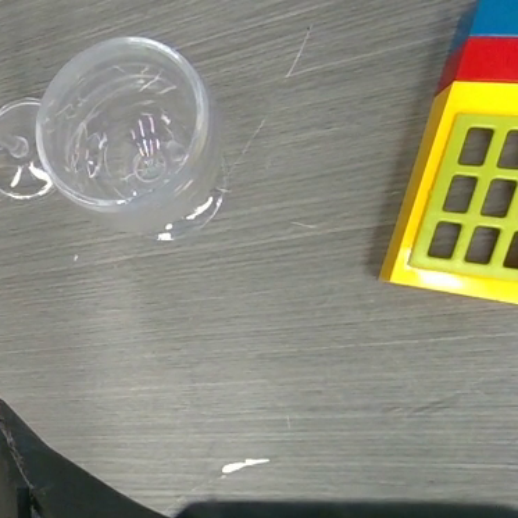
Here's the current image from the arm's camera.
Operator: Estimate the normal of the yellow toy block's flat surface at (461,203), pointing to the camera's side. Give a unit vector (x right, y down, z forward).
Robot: [0.02, -0.04, -1.00]
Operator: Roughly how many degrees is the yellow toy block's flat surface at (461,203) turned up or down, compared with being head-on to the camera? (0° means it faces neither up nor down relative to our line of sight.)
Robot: Up by 6 deg
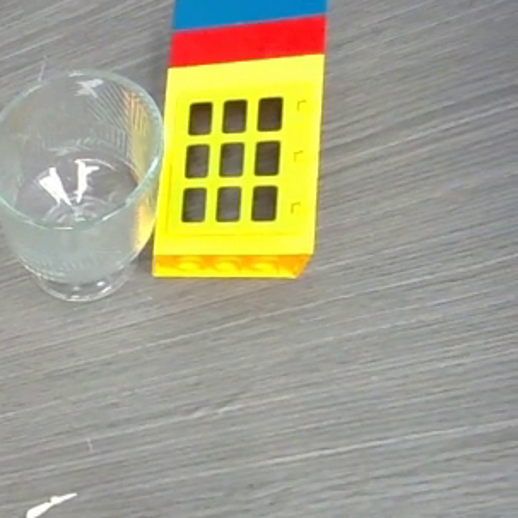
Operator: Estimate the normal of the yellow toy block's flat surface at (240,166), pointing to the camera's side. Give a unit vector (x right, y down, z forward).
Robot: [0.12, -0.35, -0.93]
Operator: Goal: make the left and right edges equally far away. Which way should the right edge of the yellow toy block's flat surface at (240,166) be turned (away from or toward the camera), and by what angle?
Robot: Turn it toward the camera by 5 deg
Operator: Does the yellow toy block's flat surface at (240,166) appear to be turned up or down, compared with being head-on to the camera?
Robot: Up
